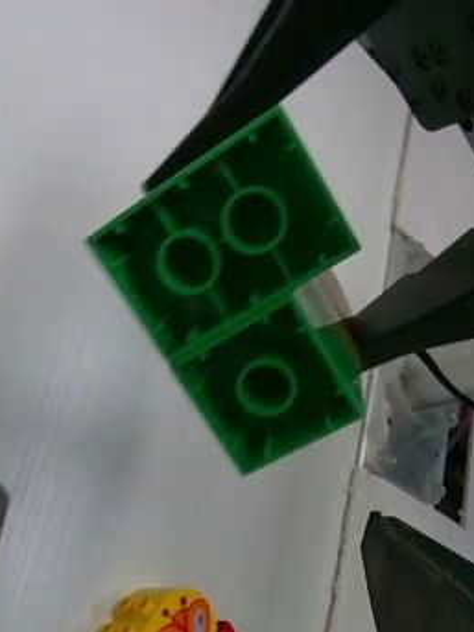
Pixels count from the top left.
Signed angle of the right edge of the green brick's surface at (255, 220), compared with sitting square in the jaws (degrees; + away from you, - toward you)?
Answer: -12
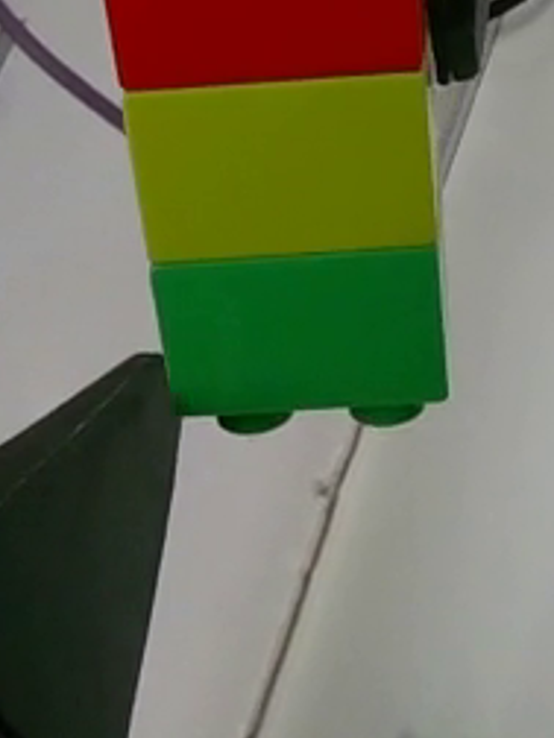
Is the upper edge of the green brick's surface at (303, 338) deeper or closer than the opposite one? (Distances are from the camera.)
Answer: Closer
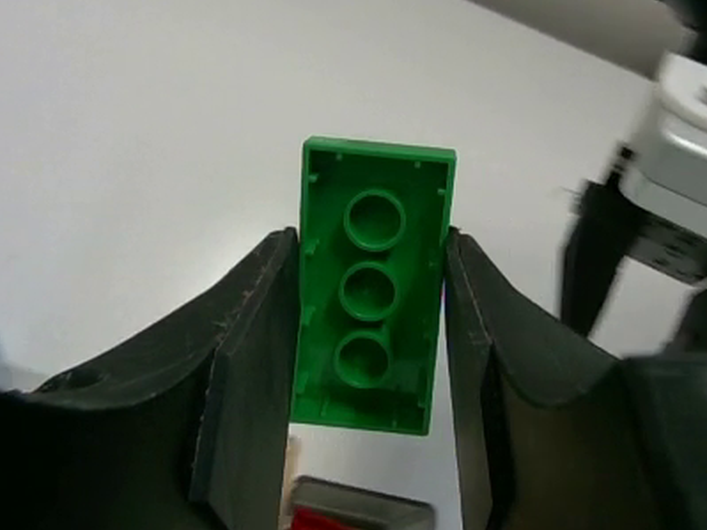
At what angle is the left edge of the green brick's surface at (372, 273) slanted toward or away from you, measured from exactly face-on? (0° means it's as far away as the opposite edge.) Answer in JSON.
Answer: {"direction": "away", "degrees": 4}
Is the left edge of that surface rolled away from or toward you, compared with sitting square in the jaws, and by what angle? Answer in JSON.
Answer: {"direction": "away", "degrees": 1}
